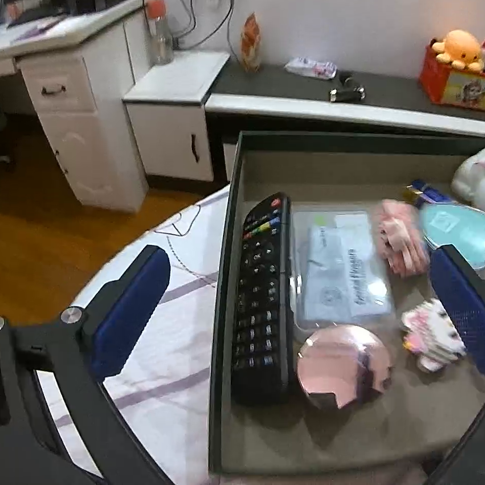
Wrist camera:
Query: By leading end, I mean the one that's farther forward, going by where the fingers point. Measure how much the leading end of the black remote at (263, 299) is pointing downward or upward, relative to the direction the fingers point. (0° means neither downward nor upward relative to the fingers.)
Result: up by 23°
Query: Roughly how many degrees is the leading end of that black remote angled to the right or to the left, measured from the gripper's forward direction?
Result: left by 2°
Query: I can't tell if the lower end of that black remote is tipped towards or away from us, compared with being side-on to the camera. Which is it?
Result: towards
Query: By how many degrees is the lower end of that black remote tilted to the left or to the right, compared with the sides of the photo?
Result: left by 2°
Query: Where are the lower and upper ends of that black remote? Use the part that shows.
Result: (261, 406) and (267, 191)
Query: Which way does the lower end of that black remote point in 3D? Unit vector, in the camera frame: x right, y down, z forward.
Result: [-0.09, 0.81, -0.58]
